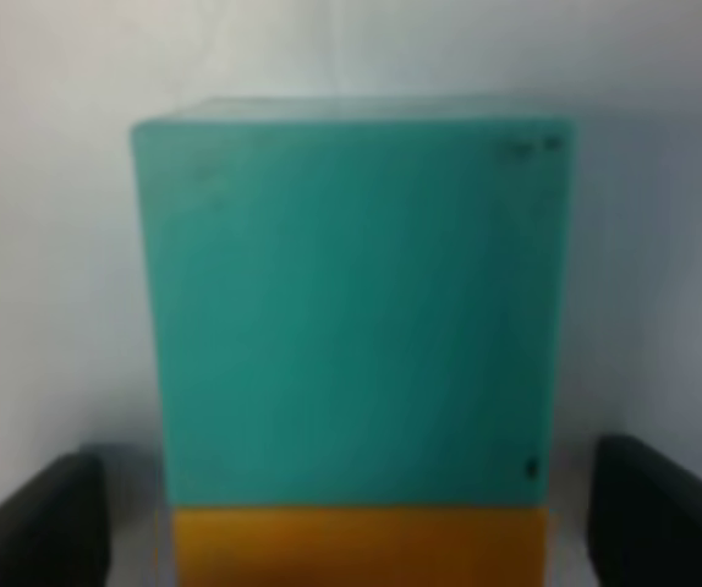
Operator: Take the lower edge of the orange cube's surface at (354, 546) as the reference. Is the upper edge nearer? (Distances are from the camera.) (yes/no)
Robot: Yes
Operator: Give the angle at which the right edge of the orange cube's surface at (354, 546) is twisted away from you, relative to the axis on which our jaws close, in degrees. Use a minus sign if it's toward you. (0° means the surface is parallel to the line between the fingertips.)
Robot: -2
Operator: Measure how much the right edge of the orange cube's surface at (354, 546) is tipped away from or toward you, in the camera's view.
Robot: 3° away
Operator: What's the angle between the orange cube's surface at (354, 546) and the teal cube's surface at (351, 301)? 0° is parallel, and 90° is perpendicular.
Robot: 3°
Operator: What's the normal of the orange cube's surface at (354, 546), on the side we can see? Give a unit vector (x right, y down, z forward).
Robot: [0.05, 0.26, -0.96]
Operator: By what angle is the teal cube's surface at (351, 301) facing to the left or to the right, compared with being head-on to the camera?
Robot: 3° right
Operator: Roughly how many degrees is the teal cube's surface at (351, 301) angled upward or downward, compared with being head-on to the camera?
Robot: 19° down
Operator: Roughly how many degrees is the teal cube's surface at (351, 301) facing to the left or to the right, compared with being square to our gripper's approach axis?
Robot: 2° left
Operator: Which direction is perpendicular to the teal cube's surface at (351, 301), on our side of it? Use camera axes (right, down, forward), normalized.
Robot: [0.05, 0.32, -0.95]
